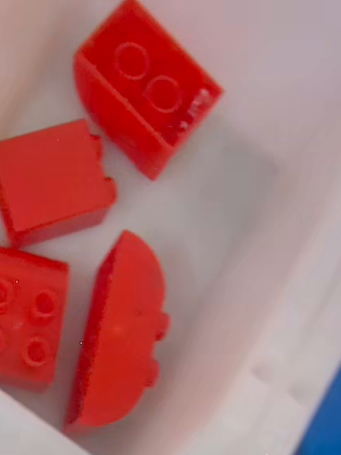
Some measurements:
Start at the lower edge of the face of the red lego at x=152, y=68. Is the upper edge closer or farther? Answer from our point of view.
farther
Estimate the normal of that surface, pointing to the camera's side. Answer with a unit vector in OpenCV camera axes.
x=0.32, y=-0.31, z=-0.89
